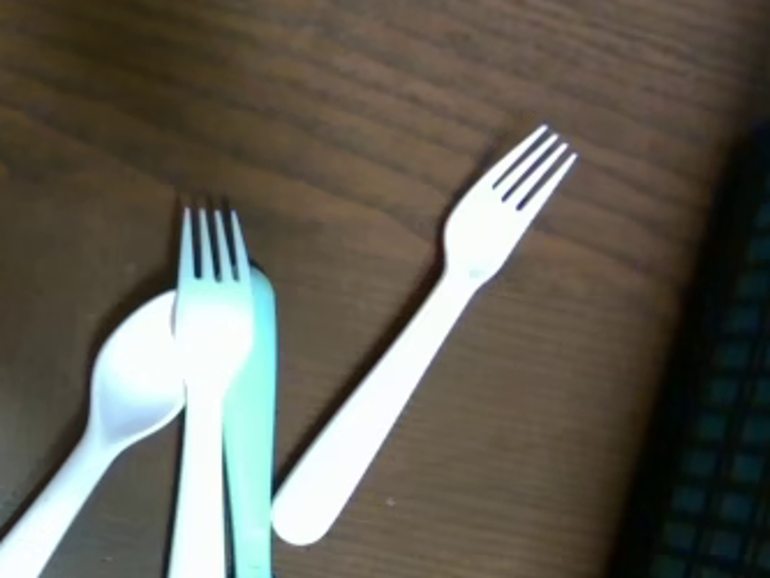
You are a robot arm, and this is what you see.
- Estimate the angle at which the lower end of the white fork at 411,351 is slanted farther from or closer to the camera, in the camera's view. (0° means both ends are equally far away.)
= closer to the camera by 20°
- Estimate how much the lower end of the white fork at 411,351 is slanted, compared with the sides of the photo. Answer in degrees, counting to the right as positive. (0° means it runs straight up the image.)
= -33
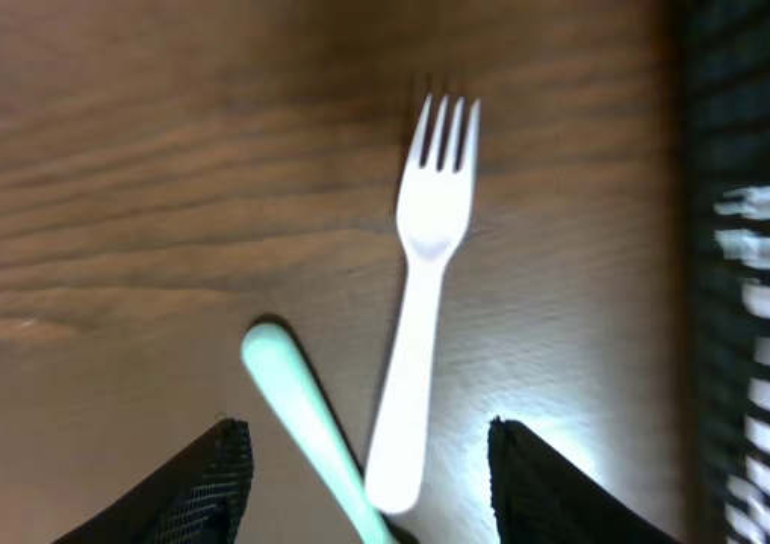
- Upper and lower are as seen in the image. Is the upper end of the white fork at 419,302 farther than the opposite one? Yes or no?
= no
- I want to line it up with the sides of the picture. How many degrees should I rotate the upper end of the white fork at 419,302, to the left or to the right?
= turn it to the left by 8°
